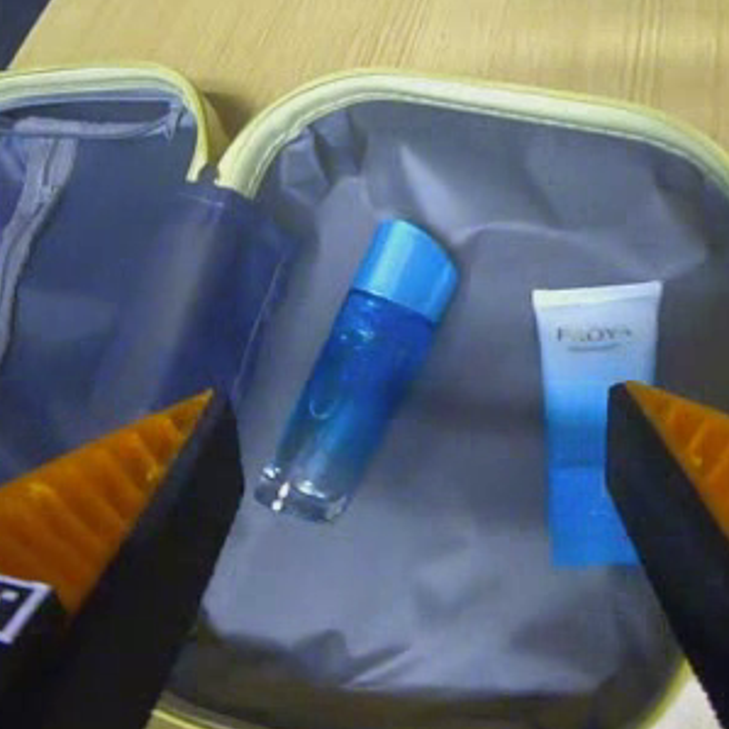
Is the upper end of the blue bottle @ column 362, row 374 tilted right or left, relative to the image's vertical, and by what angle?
right by 24°
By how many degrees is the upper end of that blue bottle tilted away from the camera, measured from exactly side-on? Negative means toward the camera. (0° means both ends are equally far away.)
7
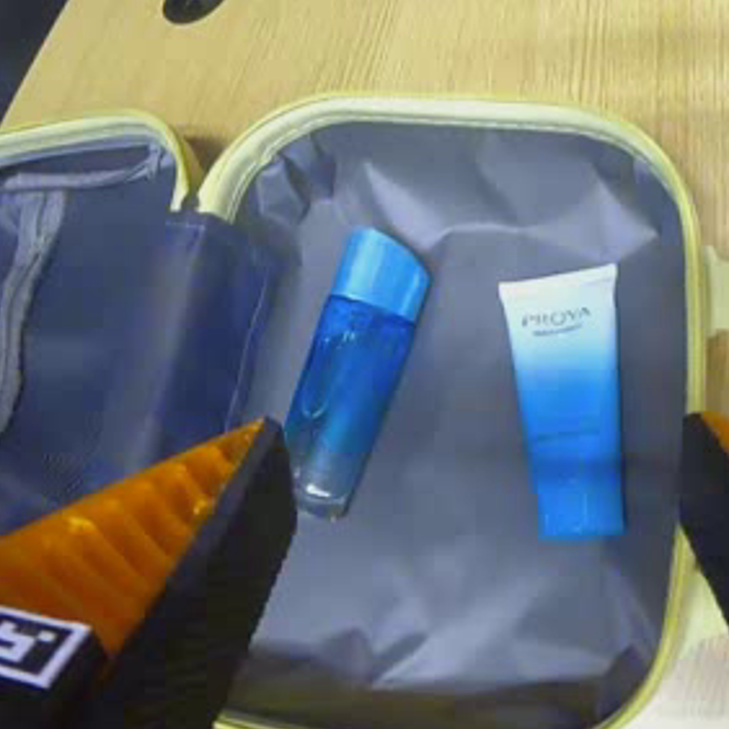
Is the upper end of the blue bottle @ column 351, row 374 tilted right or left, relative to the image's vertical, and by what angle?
right by 16°
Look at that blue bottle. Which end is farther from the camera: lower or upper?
the upper end
